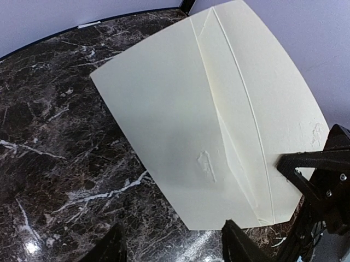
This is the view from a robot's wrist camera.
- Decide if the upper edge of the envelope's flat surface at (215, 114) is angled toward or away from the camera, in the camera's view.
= Toward
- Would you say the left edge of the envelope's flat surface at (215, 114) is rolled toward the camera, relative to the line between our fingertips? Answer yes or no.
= No
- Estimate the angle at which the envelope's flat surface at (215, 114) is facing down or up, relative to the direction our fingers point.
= 7° down
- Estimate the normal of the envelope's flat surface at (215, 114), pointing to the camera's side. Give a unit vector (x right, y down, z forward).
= [-0.25, 0.50, -0.83]
